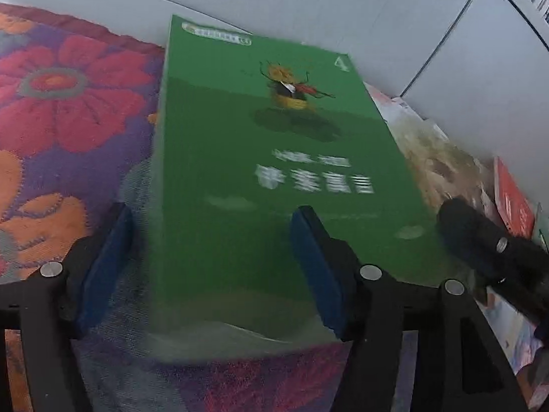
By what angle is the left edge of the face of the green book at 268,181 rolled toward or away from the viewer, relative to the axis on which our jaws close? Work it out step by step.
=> Normal (right, down, forward): x=0.37, y=-0.49, z=-0.79
Line between the fingertips: x=0.97, y=-0.02, z=0.22
Result: 11° toward.
